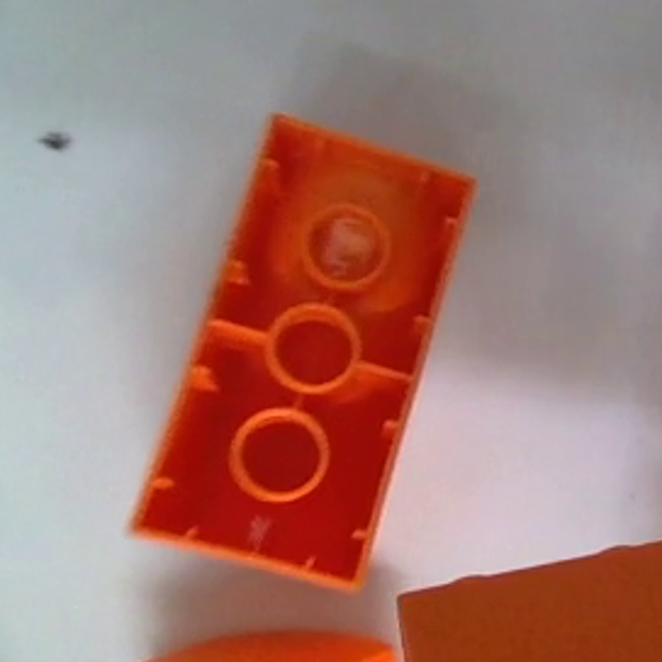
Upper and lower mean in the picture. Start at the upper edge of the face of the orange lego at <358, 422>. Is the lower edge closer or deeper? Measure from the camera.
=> Closer
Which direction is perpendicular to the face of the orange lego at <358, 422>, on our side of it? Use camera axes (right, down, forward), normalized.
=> x=-0.01, y=-0.27, z=-0.96
